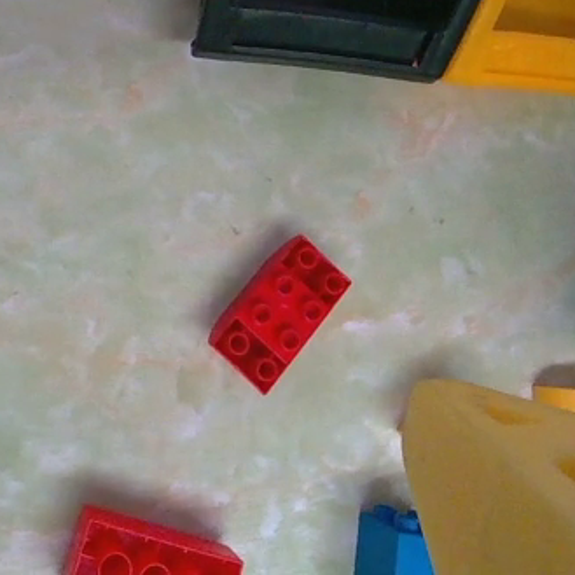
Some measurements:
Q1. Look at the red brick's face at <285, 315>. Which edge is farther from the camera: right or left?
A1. Right

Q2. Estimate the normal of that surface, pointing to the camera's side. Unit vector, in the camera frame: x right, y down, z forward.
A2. [0.40, -0.07, -0.92]

